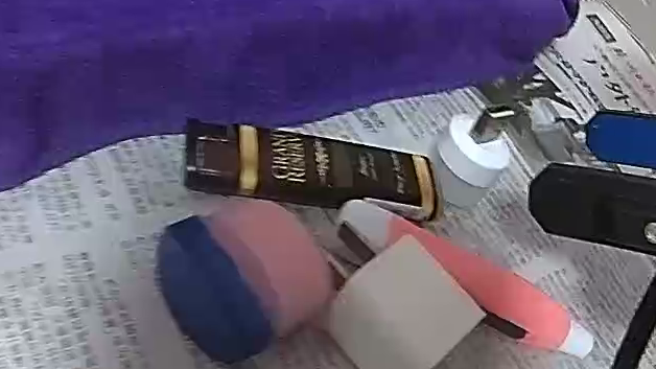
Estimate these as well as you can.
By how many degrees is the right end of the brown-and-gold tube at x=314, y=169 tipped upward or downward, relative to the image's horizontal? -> 6° down.
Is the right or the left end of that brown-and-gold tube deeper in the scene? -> Right.
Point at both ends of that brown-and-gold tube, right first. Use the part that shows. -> x=444, y=185 and x=183, y=157
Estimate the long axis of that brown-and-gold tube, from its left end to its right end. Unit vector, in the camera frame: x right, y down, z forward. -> (0.94, 0.09, 0.34)
